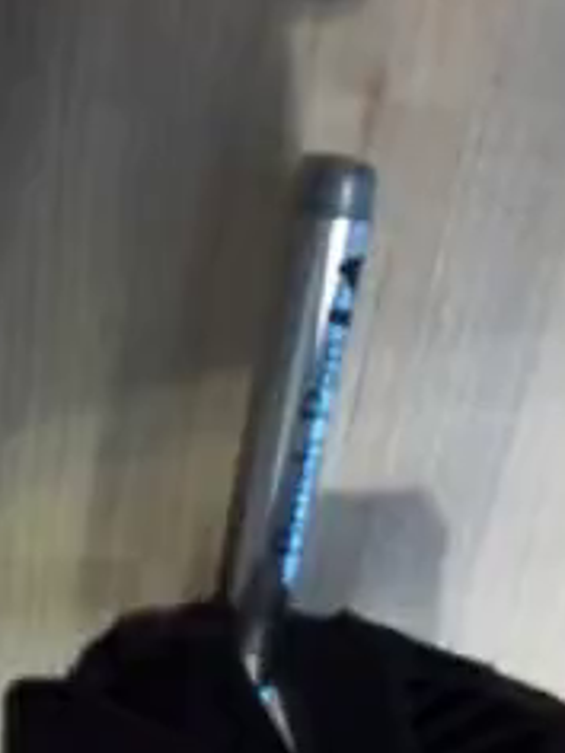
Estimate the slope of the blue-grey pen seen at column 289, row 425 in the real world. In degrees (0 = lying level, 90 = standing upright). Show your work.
Ends: upper column 346, row 157; lower column 235, row 675
Axis, lower to upper (right, down, forward): x=0.18, y=-0.97, z=-0.15
Up: x=0.37, y=0.21, z=-0.91
Result: 0 deg
